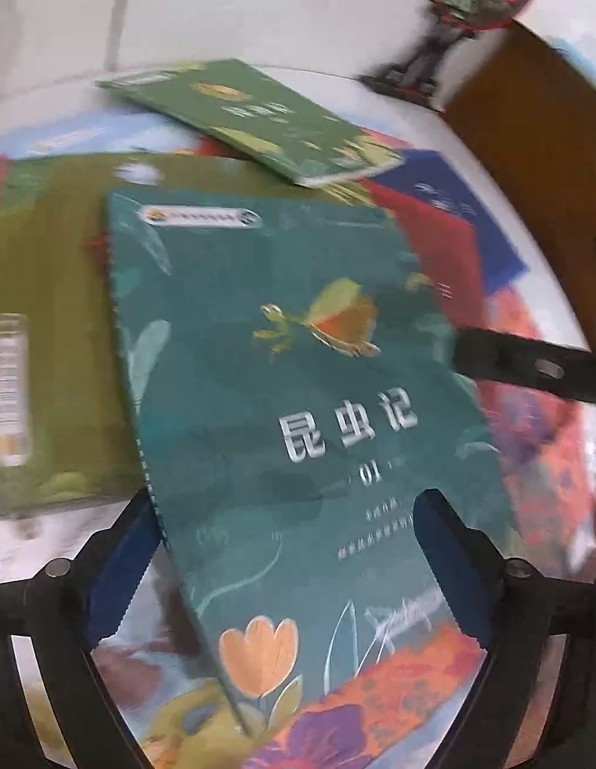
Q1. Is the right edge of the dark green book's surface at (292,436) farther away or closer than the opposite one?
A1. farther away

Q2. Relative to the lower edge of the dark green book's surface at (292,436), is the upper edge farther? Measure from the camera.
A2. yes

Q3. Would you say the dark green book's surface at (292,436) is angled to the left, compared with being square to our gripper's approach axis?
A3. no

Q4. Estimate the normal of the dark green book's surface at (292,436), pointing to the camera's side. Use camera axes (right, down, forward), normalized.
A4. [0.42, -0.34, -0.84]

